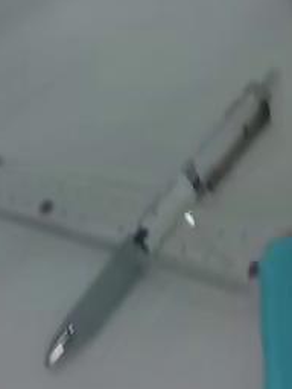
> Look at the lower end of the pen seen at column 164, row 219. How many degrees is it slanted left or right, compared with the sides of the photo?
left by 39°
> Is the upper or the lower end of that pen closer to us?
the lower end
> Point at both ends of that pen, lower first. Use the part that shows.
column 47, row 366 and column 280, row 76
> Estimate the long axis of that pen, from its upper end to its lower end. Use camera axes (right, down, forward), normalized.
(-0.60, 0.73, -0.32)
